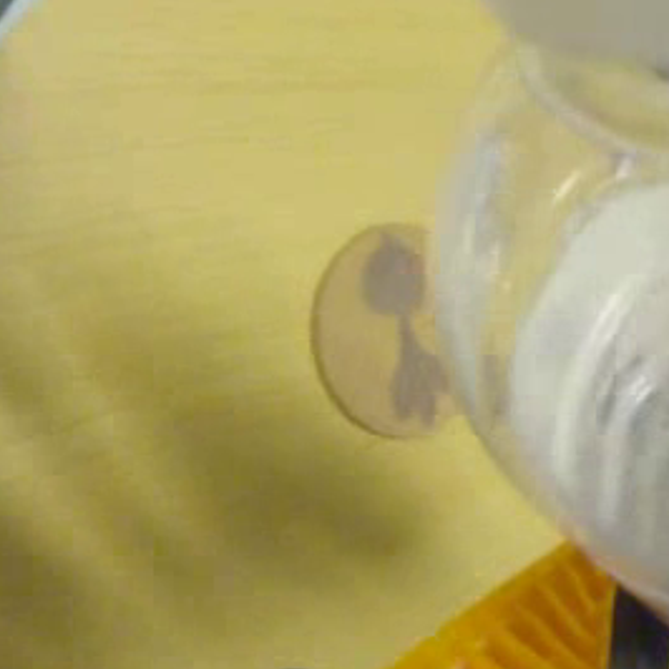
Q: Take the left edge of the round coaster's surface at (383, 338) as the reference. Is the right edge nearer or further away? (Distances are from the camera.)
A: Further away.
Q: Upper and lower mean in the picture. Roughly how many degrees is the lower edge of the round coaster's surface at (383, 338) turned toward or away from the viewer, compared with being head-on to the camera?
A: Toward by 3°.
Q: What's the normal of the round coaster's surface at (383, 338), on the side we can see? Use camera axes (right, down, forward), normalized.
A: (0.54, -0.04, -0.84)
